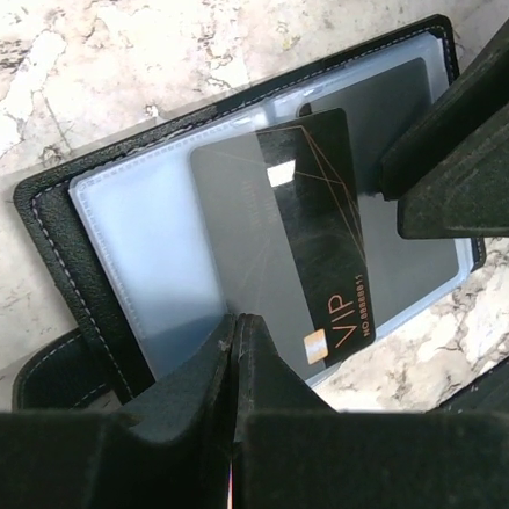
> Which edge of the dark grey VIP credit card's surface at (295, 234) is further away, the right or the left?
Right
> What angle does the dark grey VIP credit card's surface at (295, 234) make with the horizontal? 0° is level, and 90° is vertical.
2°
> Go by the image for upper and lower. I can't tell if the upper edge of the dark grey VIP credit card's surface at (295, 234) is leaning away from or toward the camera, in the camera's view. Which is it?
Toward
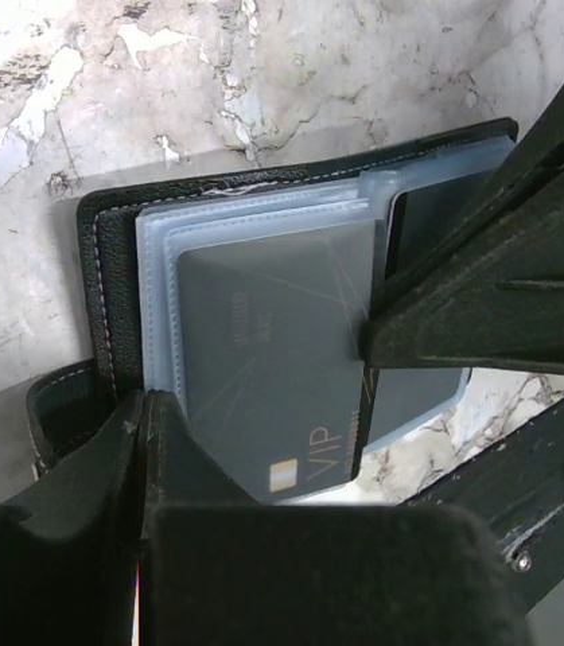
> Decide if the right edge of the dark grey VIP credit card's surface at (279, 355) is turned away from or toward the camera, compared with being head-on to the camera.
Away
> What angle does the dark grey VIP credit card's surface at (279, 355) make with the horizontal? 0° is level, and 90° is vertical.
16°
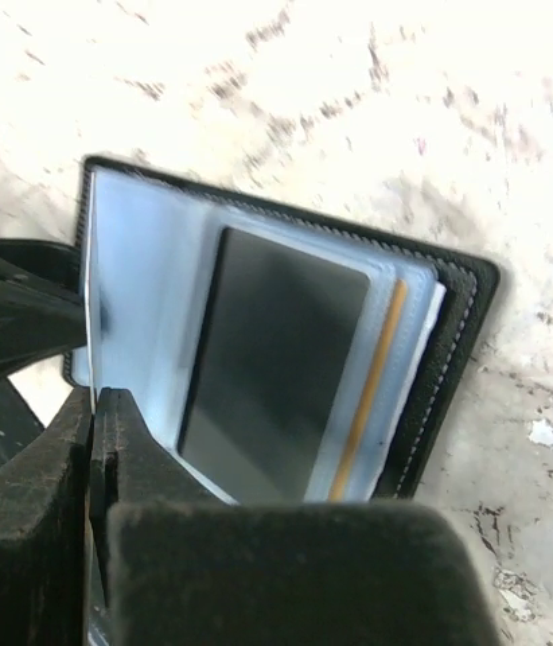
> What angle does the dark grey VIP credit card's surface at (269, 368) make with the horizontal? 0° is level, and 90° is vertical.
3°
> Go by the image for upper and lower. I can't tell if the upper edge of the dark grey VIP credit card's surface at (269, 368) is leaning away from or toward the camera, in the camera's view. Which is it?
Toward
